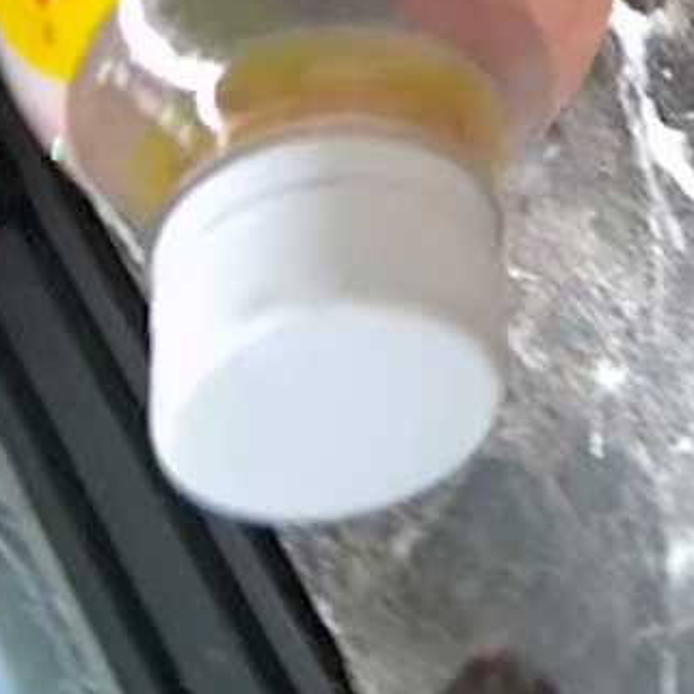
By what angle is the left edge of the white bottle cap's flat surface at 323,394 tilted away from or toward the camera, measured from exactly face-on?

4° away from the camera

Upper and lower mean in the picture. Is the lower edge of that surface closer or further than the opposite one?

further

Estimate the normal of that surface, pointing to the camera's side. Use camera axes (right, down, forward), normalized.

(-0.04, 0.77, -0.63)

